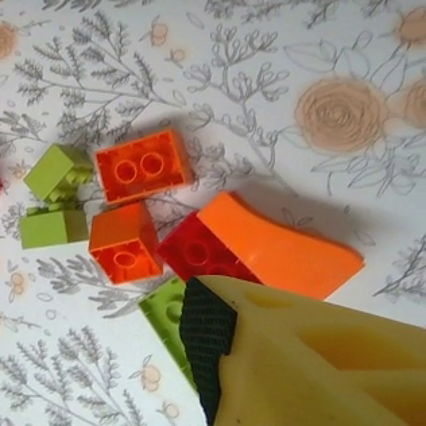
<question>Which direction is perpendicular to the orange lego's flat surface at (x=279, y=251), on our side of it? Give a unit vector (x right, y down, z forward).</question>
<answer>[-0.21, 0.02, -0.98]</answer>
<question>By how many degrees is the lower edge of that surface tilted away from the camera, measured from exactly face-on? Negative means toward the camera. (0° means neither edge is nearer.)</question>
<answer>5</answer>
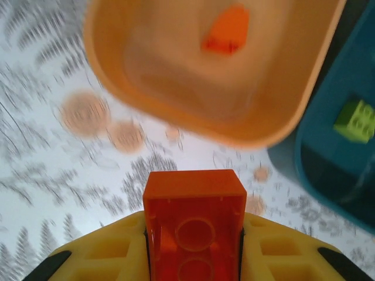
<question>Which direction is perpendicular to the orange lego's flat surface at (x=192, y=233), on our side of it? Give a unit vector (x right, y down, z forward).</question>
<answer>[0.07, 0.18, -0.98]</answer>
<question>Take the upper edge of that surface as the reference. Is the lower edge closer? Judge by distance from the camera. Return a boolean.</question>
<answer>False</answer>
